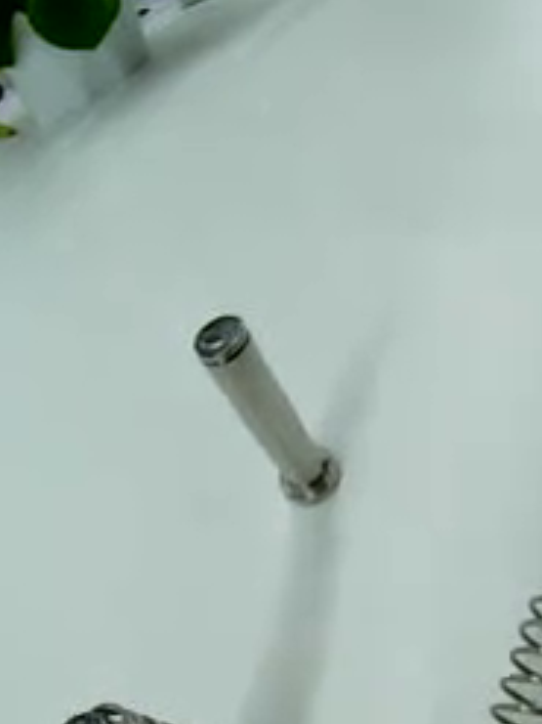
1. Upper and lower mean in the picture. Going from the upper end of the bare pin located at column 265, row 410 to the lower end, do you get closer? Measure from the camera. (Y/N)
N
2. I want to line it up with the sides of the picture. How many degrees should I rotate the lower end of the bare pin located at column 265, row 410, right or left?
Turn it 34° left.
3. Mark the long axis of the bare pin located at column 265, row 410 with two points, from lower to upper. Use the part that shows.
column 325, row 497 and column 208, row 321
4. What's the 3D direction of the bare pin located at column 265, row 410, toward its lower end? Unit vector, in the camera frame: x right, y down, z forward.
x=0.38, y=0.63, z=0.68
